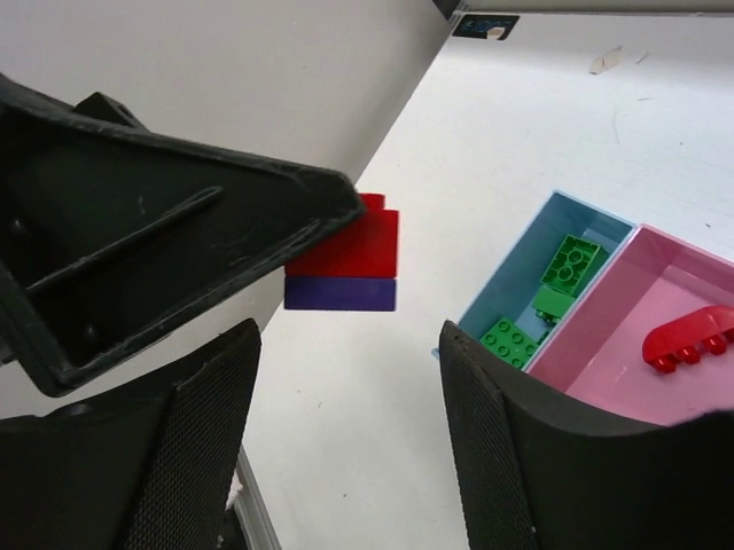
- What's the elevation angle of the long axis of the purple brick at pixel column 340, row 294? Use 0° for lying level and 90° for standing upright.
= 53 deg
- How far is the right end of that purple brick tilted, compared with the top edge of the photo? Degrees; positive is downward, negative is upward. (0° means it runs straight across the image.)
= 2
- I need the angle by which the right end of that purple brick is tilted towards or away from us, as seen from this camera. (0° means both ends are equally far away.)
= 6 deg away from us
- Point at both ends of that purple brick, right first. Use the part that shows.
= column 396, row 296 and column 284, row 292
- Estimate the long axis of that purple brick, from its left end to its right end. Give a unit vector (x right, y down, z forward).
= (0.99, 0.04, 0.15)
